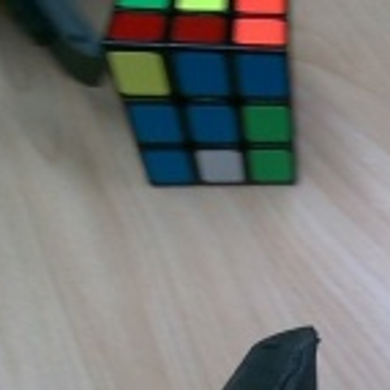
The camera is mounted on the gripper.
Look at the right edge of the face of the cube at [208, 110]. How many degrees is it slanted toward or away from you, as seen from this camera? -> 6 degrees toward
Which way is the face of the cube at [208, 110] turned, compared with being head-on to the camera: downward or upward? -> down
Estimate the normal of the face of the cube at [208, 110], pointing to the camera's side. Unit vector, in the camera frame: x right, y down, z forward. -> x=-0.09, y=0.66, z=-0.75
